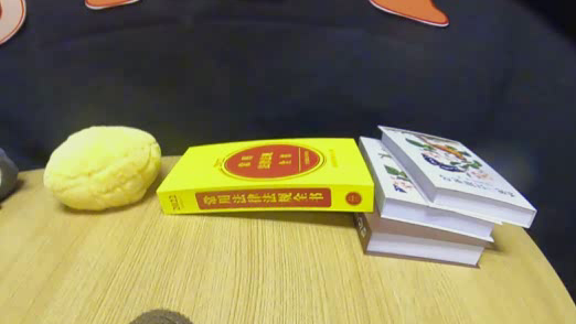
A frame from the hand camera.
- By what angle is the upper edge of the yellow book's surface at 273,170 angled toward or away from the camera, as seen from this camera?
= 64° away from the camera
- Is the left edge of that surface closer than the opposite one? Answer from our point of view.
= no
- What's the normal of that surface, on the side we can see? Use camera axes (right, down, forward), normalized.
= x=-0.09, y=-0.91, z=-0.41
